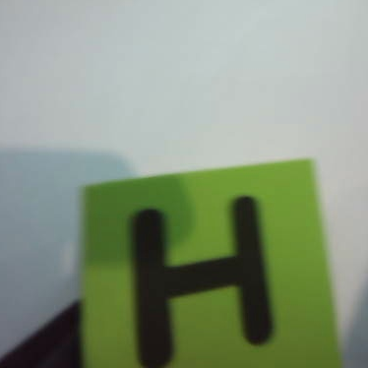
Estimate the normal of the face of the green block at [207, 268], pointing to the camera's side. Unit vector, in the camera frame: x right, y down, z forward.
[0.00, -0.16, -0.99]
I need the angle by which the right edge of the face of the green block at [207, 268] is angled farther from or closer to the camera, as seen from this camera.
farther from the camera by 3°
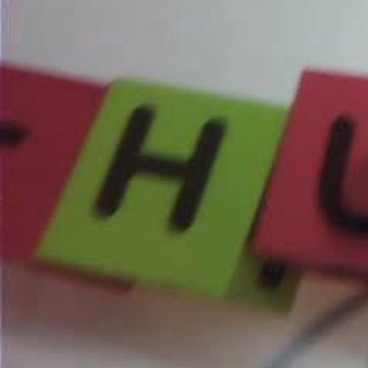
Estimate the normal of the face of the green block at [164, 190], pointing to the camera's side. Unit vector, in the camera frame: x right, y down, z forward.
[-0.42, -0.26, -0.87]
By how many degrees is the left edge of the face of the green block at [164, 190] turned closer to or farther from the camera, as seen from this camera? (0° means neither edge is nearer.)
farther from the camera by 27°
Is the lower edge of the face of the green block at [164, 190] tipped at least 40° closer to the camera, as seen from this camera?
no
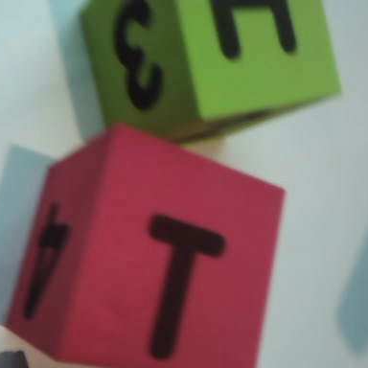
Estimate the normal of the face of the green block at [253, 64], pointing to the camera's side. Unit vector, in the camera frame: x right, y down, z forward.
[0.55, -0.16, -0.82]
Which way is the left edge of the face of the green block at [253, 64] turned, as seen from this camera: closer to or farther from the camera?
closer to the camera
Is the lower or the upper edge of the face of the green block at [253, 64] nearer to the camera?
the lower edge
